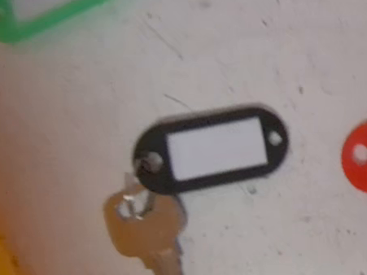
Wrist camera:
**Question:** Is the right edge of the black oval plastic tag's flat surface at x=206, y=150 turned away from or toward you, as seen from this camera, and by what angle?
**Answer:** 24° toward

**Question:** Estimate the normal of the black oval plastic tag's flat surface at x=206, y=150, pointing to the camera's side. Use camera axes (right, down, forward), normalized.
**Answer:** [-0.44, -0.08, -0.90]

